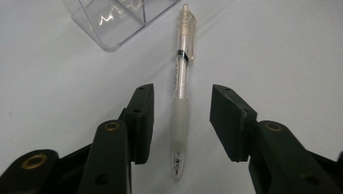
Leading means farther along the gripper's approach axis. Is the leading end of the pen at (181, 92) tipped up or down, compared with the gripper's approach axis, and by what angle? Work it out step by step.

Ends: upper (188, 4); lower (175, 178)
Axis, lower to upper (right, down, forward): x=0.09, y=-0.95, z=0.29
Fingers: x=0.00, y=-0.30, z=0.95
Result: Up by 55 deg.

